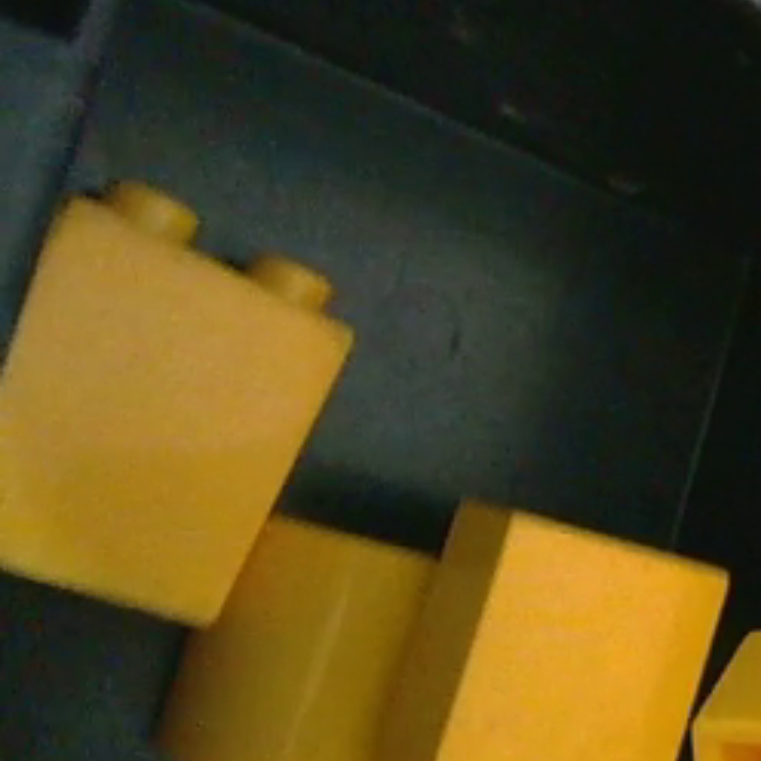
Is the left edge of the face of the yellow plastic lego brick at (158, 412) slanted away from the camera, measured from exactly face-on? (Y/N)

N

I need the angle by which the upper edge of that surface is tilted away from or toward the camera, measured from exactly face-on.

Toward by 4 degrees.

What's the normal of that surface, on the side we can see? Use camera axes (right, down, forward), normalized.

x=0.32, y=0.04, z=-0.95

